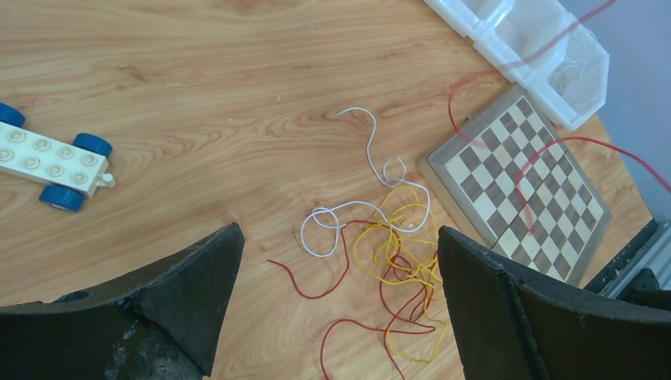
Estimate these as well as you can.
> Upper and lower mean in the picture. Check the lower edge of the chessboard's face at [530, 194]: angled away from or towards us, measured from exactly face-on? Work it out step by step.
Normal (right, down, forward): x=0.41, y=-0.29, z=-0.86
Result: Towards us.
